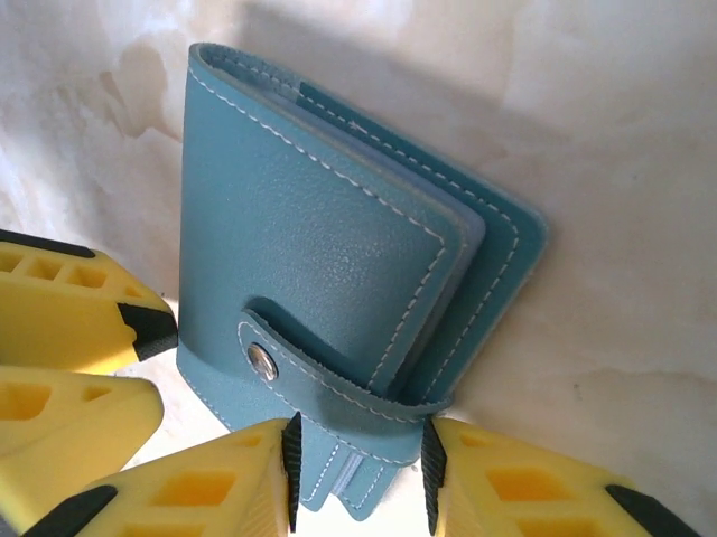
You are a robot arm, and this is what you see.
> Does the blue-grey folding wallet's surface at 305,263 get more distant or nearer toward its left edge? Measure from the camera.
More distant.
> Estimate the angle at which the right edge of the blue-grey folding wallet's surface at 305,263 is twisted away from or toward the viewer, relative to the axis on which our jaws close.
36 degrees toward.
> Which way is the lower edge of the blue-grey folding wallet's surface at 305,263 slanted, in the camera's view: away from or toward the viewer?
Away.
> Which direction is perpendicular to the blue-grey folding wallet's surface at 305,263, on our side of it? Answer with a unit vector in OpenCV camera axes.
(-0.58, 0.34, -0.74)
